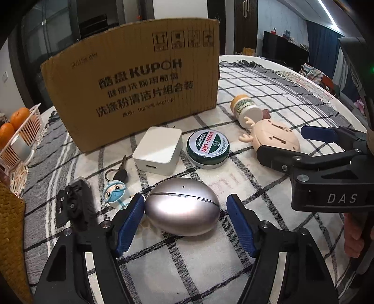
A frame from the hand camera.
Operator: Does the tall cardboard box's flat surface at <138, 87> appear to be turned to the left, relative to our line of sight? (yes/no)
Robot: No
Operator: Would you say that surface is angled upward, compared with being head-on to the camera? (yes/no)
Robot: No
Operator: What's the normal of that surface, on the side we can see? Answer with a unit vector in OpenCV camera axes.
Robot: x=0.42, y=0.69, z=-0.59
